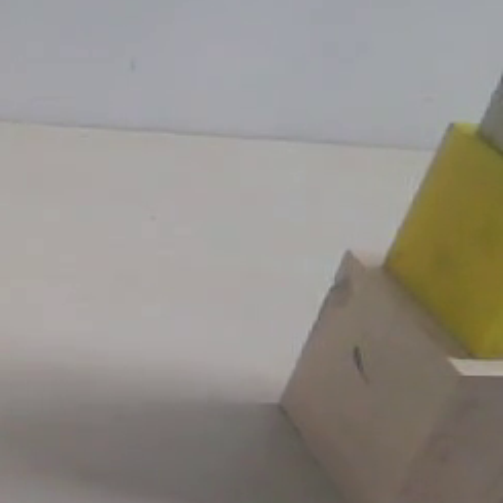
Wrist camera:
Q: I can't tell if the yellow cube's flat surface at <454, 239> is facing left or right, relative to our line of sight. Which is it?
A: left
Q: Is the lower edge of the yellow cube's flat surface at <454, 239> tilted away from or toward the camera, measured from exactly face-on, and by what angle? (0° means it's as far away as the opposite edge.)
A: 3 degrees toward
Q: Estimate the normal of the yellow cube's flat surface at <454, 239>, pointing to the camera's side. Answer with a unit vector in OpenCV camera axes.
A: (-0.86, -0.03, -0.50)
